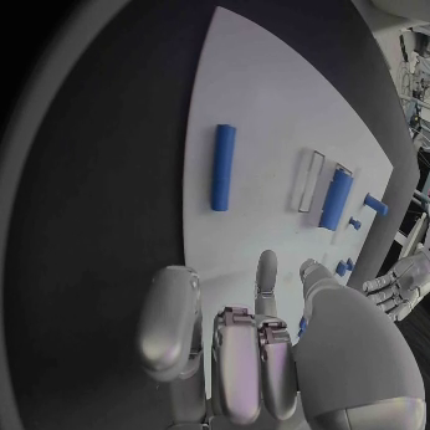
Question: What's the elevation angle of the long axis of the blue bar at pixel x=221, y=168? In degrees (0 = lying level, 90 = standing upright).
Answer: 1 degree.

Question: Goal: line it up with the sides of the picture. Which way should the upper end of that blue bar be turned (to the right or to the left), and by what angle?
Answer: Turn it left by 6 degrees.

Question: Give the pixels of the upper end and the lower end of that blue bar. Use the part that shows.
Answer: x=227, y=124 and x=218, y=210

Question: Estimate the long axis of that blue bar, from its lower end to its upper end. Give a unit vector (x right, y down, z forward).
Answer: [0.04, -0.95, -0.32]

